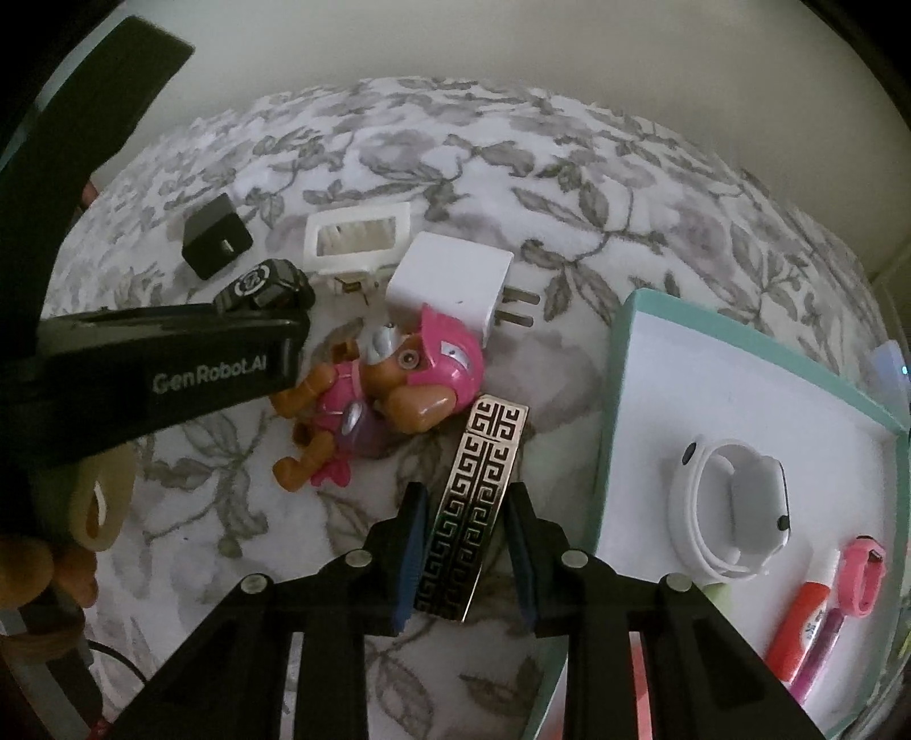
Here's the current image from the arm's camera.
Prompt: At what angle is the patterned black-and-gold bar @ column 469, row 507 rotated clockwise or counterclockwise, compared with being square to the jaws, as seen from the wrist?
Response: 20 degrees CW

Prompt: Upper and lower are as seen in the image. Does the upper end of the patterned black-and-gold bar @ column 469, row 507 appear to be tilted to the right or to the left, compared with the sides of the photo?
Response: Right

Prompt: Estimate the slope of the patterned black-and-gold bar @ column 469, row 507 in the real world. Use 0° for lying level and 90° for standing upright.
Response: 1 degree

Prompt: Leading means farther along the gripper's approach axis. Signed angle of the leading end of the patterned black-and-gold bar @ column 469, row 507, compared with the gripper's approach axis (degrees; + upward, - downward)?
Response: 57

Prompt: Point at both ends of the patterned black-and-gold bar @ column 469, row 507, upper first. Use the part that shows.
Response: column 501, row 398 and column 434, row 615

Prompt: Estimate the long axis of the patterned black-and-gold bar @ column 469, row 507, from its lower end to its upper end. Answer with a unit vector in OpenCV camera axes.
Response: (0.30, -0.88, 0.37)

